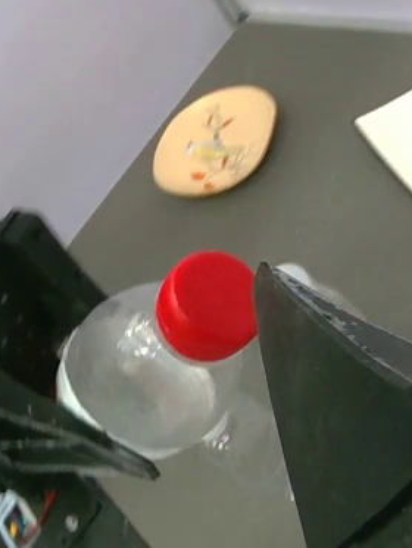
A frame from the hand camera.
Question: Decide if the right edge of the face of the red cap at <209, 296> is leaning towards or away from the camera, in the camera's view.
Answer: away

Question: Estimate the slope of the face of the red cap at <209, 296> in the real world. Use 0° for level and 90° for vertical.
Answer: 44 degrees

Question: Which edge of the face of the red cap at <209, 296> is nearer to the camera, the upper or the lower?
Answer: lower

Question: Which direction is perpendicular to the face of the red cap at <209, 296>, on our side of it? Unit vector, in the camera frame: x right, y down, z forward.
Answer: x=0.28, y=-0.41, z=-0.87

